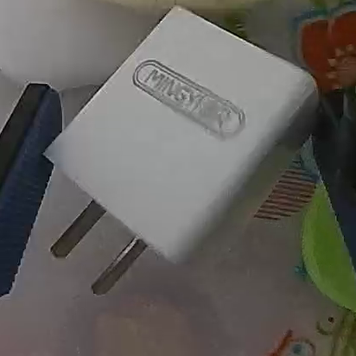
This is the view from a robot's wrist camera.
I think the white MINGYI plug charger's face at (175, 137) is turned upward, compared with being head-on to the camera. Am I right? yes
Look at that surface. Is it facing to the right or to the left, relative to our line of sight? left
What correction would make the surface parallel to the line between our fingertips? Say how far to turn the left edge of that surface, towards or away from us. turn it towards us by 14°
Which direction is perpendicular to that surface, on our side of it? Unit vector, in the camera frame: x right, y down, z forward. (-0.23, -0.20, -0.95)
